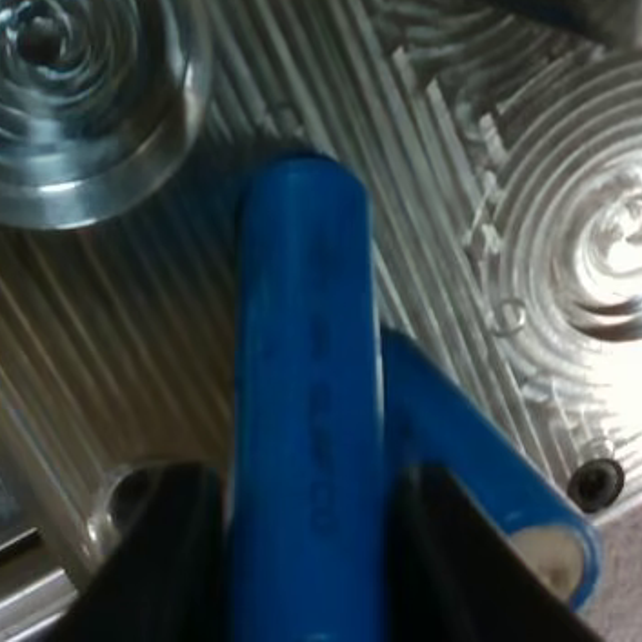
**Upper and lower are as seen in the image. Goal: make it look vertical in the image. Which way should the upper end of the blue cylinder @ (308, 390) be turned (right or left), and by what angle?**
turn it 2° right

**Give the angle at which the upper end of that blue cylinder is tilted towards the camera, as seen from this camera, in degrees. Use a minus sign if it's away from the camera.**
-43

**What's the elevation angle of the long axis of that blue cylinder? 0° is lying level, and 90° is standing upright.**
65°

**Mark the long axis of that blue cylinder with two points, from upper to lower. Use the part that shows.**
(301, 157) and (315, 641)

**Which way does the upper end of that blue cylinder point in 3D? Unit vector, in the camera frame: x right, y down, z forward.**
(-0.03, -0.72, 0.70)

